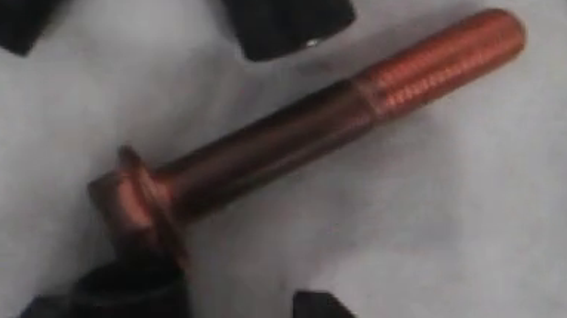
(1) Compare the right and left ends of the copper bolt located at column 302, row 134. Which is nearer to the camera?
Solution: the left end
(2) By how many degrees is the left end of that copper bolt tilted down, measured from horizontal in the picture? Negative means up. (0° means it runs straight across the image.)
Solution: 26
